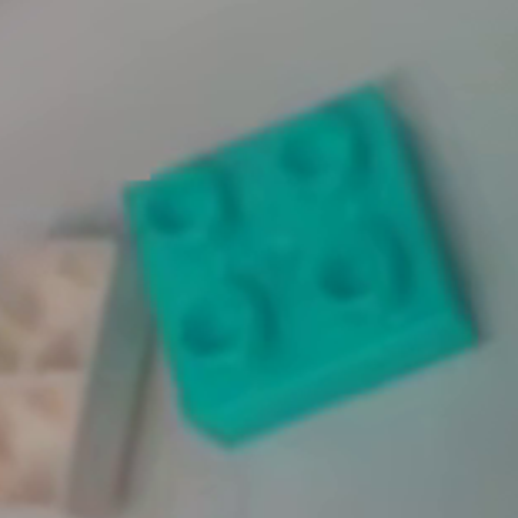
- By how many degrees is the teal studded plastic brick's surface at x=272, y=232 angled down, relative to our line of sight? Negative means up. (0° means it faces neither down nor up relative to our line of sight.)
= -22
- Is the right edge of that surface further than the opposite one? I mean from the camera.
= No
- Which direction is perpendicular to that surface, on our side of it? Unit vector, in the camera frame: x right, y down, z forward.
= x=-0.40, y=-0.33, z=-0.85
